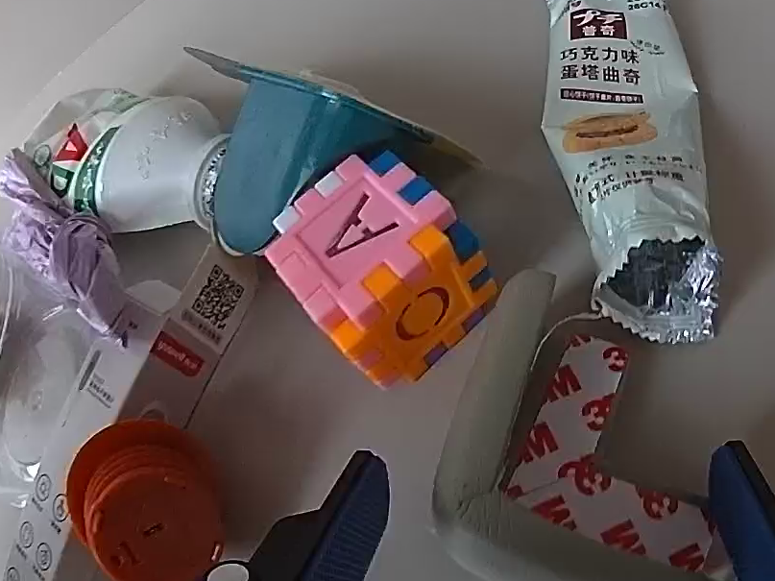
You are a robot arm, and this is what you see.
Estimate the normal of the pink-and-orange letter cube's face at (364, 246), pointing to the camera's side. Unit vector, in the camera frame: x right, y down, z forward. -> [-0.37, -0.45, -0.81]
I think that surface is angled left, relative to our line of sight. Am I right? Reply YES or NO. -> YES
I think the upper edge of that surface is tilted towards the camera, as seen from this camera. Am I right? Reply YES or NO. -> NO
